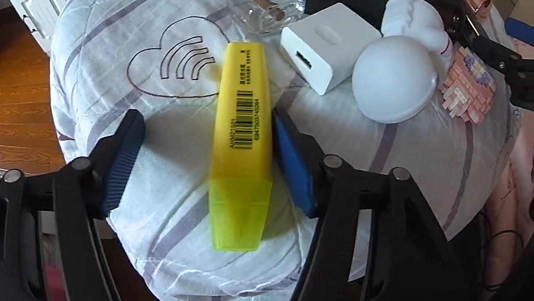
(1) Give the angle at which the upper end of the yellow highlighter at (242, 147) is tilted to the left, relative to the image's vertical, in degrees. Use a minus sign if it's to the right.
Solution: -2
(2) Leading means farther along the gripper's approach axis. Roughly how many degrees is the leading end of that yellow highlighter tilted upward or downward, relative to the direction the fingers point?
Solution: 36° up
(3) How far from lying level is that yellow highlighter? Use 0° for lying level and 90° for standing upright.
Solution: 1°
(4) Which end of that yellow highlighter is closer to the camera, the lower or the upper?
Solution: Lower
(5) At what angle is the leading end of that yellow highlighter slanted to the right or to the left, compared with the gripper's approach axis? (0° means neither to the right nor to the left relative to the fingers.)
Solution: 7° right
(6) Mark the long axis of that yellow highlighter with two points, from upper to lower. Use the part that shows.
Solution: (244, 42) and (235, 251)
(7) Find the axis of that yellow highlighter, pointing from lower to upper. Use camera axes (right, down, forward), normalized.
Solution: x=-0.02, y=-0.96, z=0.28
